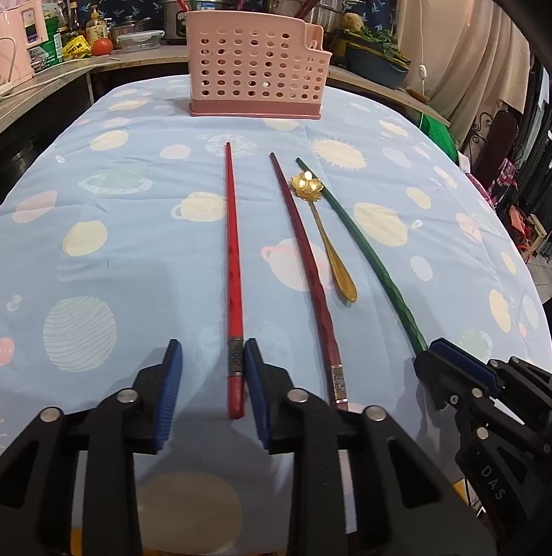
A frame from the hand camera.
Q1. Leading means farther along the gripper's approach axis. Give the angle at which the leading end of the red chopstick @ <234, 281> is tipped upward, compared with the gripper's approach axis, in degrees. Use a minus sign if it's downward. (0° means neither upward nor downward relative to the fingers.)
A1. 40

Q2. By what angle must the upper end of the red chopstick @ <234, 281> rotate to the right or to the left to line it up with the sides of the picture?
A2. Turn it right by 2 degrees.

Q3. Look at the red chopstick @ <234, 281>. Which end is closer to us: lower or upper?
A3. Lower.

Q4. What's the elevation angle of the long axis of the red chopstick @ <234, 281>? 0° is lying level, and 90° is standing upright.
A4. 1 degree.

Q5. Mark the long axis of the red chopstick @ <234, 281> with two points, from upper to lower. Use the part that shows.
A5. <228, 142> and <236, 419>

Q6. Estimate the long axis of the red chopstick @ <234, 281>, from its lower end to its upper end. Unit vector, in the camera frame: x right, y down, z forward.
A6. (-0.11, -0.82, 0.55)

